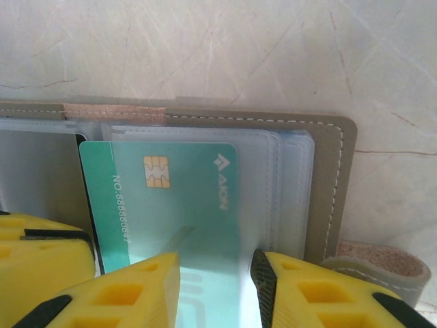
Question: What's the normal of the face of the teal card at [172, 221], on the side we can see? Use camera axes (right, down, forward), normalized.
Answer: (-0.25, 0.32, -0.91)

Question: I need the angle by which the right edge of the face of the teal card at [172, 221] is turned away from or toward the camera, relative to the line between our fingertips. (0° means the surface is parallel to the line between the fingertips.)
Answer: 15 degrees toward

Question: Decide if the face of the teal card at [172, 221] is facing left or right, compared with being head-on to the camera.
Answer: Left

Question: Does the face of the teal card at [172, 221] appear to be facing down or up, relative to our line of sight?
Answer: Down

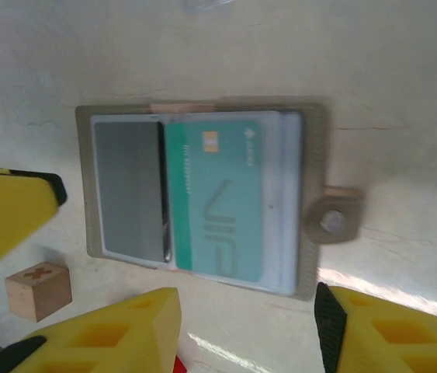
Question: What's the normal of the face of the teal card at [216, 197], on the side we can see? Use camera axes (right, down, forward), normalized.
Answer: (-0.45, 0.18, -0.88)

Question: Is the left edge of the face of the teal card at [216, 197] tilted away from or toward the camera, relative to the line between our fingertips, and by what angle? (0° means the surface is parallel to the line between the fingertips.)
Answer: 21 degrees away

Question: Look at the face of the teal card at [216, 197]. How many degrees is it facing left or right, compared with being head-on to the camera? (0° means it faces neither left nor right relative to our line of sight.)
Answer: 28 degrees left

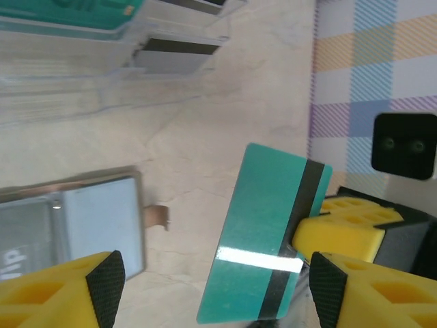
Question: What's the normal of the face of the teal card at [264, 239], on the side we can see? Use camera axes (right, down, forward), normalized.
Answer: (0.33, 0.16, -0.93)

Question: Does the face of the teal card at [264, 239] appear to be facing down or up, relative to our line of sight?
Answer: Down

